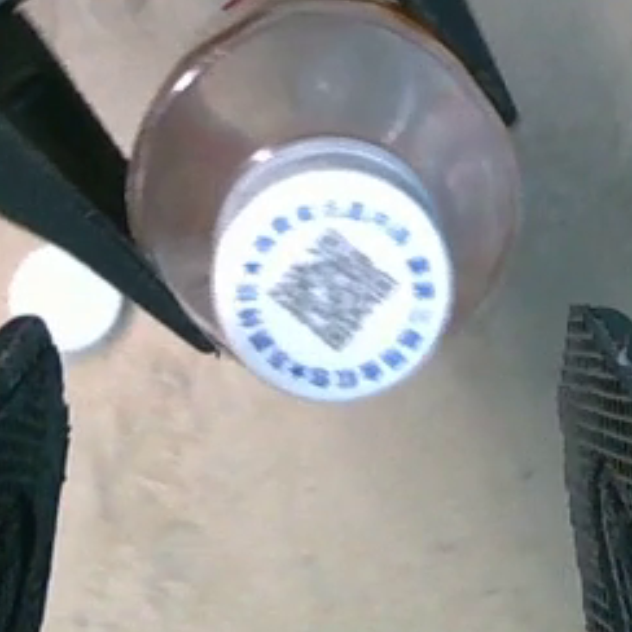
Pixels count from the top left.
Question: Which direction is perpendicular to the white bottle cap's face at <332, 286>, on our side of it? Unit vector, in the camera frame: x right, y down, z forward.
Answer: x=0.00, y=0.36, z=-0.93

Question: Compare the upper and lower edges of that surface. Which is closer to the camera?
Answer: upper

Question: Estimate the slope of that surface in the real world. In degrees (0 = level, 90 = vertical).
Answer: 34 degrees

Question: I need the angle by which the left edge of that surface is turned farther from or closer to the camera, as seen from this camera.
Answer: closer by 1 degree

